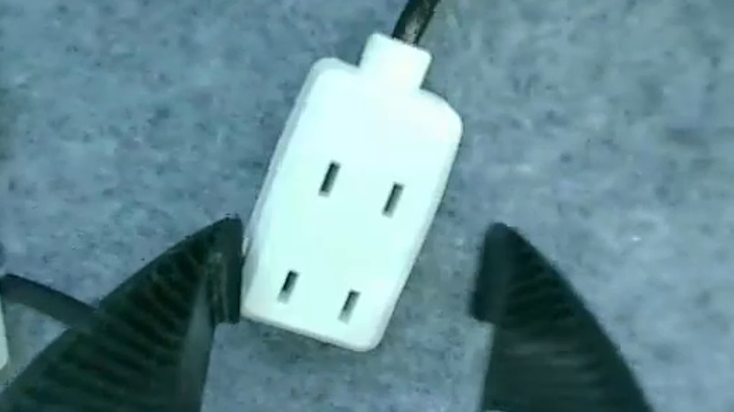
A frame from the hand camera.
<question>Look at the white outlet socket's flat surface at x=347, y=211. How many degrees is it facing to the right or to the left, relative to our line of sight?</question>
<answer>Left by 2°.</answer>
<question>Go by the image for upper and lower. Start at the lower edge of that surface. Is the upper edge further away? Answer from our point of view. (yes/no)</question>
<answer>No.</answer>
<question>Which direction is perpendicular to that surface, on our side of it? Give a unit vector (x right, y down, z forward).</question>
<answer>(0.00, 0.30, -0.95)</answer>
